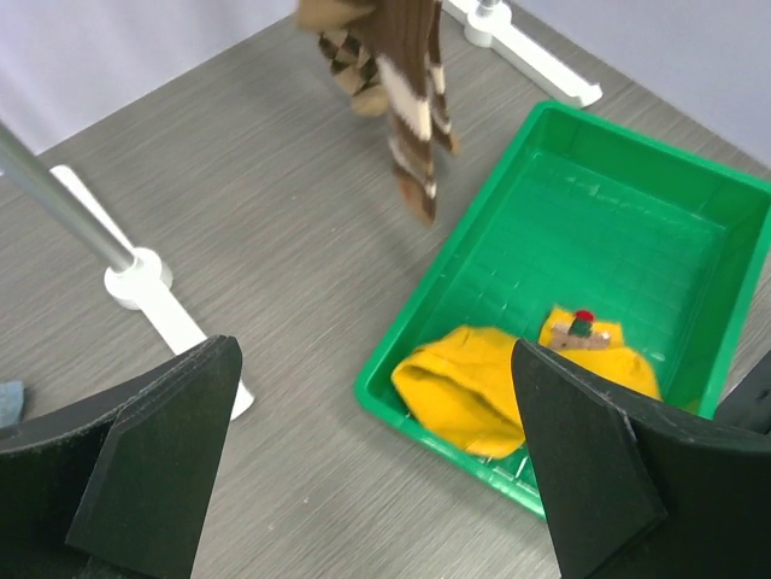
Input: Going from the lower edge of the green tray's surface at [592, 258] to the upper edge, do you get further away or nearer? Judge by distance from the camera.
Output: further away
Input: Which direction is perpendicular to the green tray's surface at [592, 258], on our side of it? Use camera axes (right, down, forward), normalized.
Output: [-0.04, -0.42, -0.90]
